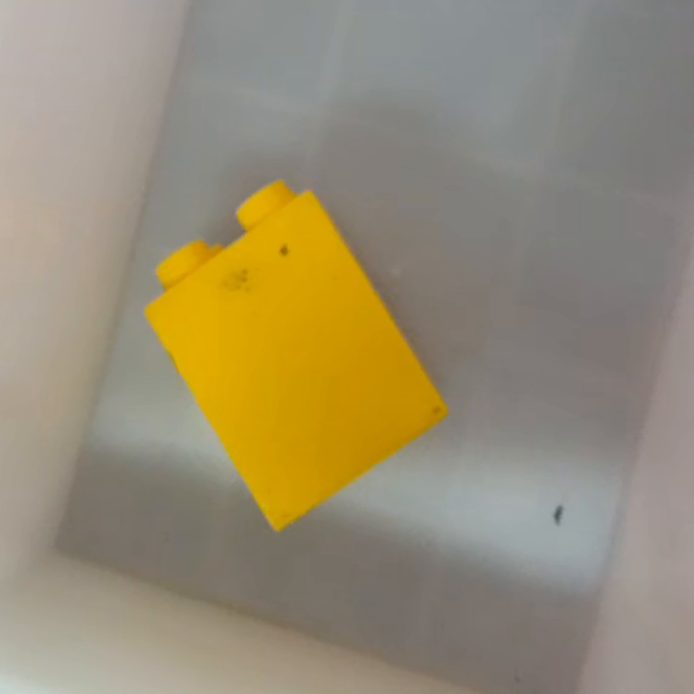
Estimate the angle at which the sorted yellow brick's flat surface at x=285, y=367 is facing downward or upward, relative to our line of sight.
3 degrees downward

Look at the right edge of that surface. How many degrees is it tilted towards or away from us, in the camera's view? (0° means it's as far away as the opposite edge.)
5 degrees towards us

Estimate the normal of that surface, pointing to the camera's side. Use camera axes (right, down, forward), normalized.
x=-0.02, y=0.03, z=-1.00

